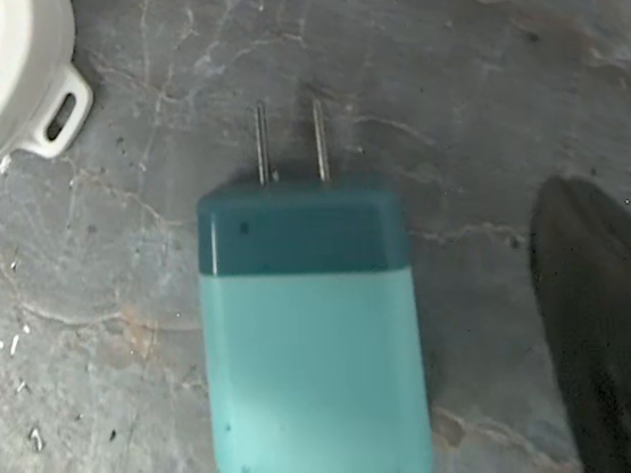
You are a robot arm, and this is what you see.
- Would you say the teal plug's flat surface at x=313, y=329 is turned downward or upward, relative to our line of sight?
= downward
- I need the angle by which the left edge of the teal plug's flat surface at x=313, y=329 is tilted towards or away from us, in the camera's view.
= 2° away from us
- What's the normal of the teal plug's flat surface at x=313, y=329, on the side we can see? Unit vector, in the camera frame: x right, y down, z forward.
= x=-0.03, y=0.20, z=-0.98
